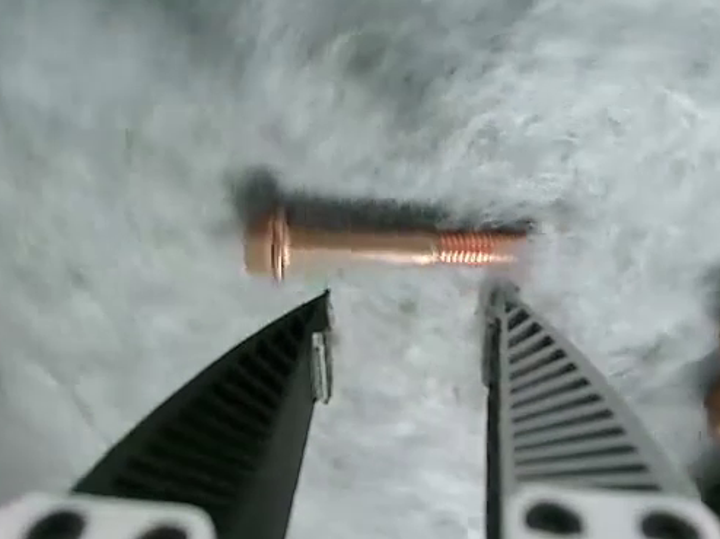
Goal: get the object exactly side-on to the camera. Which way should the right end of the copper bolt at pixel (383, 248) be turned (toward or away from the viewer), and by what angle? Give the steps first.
Ends: right (525, 250); left (245, 245)
Axis, left to right (right, down, forward): [1.00, 0.02, -0.03]
Result: 0 degrees.
